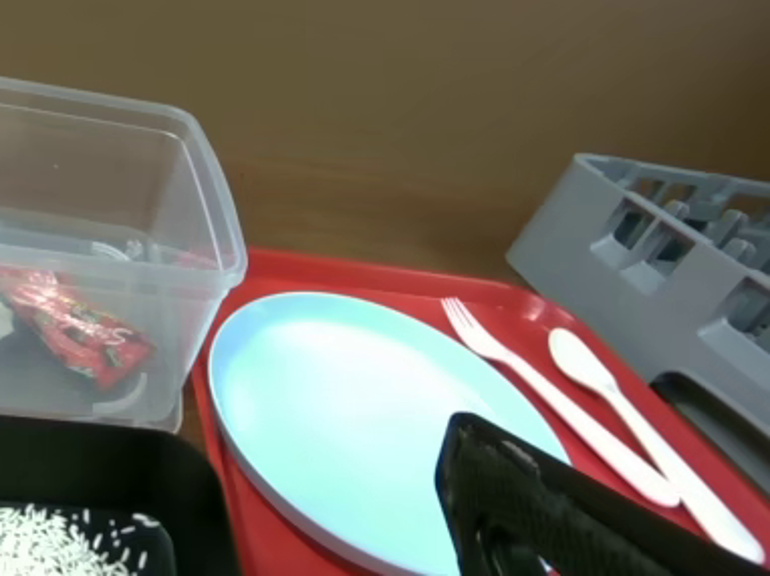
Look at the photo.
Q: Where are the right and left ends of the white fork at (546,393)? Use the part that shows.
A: (678,503) and (440,304)
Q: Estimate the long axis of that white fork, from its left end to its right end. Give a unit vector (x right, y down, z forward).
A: [0.59, 0.56, -0.59]
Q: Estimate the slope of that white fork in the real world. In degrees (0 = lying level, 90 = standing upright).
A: 5 deg
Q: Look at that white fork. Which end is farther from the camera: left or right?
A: the left end
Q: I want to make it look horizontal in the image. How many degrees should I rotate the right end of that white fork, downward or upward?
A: turn it upward by 40 deg
